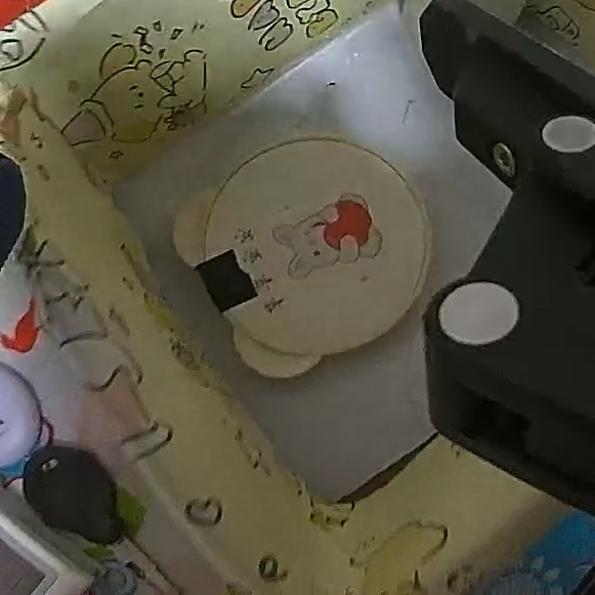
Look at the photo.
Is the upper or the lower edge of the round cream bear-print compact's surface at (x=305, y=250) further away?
upper

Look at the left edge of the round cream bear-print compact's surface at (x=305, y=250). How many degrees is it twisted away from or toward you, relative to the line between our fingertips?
6 deg away

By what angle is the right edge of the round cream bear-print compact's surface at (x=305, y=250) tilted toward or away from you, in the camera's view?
3 deg toward

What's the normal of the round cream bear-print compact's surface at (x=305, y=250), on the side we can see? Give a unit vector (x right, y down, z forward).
x=-0.06, y=-0.11, z=-0.99

